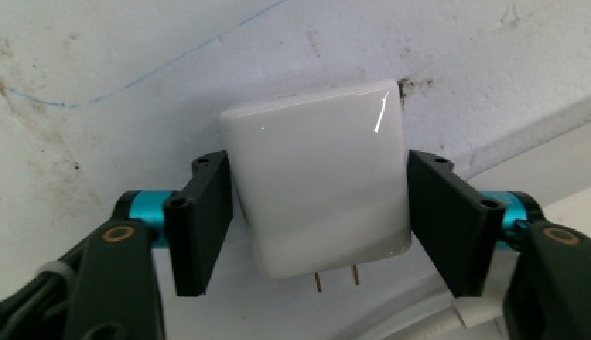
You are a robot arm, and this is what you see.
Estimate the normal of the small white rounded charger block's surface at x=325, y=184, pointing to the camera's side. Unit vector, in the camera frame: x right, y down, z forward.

x=0.07, y=0.26, z=-0.96

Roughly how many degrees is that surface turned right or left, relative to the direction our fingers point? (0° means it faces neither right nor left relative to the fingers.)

Right by 3 deg.

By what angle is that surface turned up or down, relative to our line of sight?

Down by 18 deg.

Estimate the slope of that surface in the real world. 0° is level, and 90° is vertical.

0 deg.

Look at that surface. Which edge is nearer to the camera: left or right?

Left.

